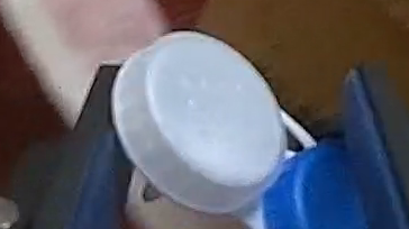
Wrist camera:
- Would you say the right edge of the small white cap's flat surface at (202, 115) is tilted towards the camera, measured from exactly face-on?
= no
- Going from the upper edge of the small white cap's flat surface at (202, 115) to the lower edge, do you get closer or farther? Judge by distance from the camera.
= closer
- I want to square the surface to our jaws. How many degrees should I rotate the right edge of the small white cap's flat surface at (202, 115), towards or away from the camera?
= turn it towards the camera by 34 deg
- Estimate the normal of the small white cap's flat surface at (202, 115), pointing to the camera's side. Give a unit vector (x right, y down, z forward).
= x=0.54, y=-0.46, z=-0.71
